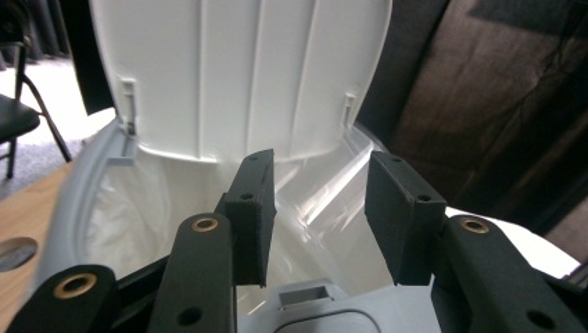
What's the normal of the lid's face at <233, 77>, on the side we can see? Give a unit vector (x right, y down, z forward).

(0.32, 0.51, -0.80)

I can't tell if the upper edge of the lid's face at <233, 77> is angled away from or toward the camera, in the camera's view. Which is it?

Toward the camera.

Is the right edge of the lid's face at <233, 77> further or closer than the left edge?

Further.

